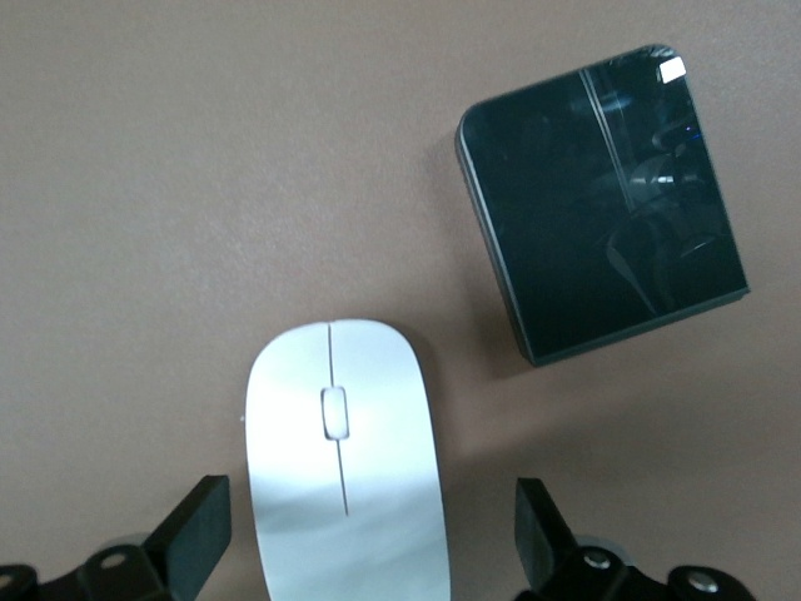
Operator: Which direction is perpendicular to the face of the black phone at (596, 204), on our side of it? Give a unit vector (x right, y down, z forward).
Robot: [0.00, 0.05, -1.00]
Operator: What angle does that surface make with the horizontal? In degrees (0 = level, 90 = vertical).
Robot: 1 deg
